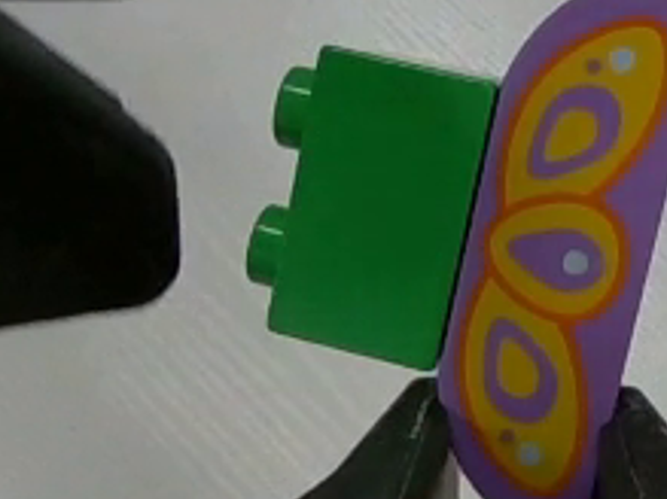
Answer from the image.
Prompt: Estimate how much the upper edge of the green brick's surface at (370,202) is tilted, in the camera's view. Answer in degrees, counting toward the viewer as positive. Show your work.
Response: Normal (right, down, forward): [-0.31, 0.12, -0.94]
Result: 5

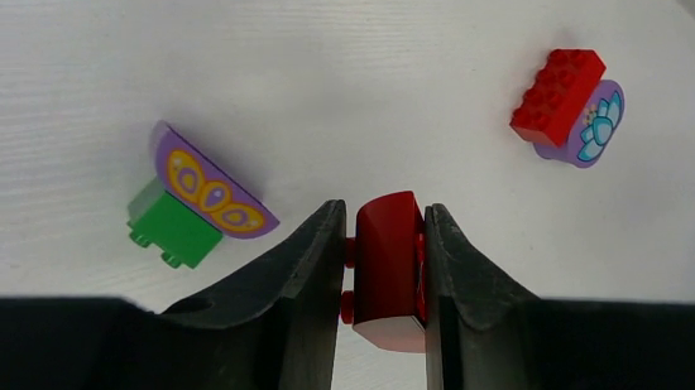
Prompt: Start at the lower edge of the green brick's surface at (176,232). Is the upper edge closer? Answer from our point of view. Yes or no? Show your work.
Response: Normal (right, down, forward): [0.39, 0.28, -0.88]
Result: yes

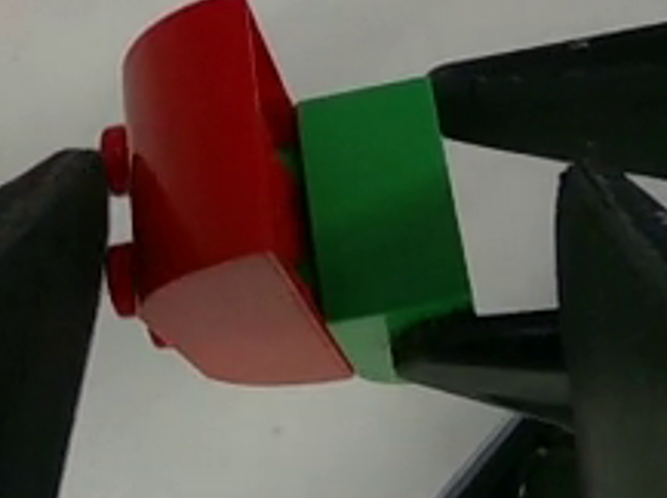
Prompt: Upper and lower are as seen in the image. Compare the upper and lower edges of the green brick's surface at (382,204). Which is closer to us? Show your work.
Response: Normal (right, down, forward): [-0.09, -0.28, -0.96]
Result: lower

